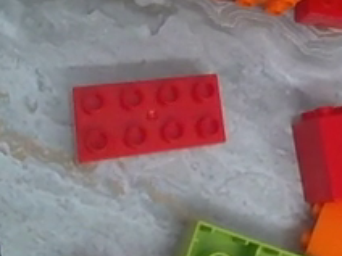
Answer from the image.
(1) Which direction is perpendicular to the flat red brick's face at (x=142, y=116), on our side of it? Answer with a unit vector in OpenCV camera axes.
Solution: (0.19, -0.08, -0.98)
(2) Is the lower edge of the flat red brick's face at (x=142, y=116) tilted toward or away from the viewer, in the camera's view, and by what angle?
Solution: toward by 6°
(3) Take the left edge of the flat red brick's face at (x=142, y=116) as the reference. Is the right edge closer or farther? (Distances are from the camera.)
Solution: farther
